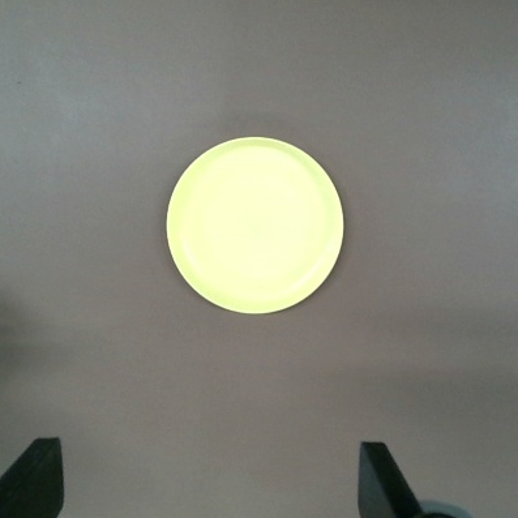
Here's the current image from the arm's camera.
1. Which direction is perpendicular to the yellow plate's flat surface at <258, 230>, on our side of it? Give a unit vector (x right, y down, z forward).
(-0.04, 0.15, -0.99)
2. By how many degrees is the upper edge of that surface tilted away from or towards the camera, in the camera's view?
5° towards the camera
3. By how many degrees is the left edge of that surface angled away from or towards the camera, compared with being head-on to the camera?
2° away from the camera
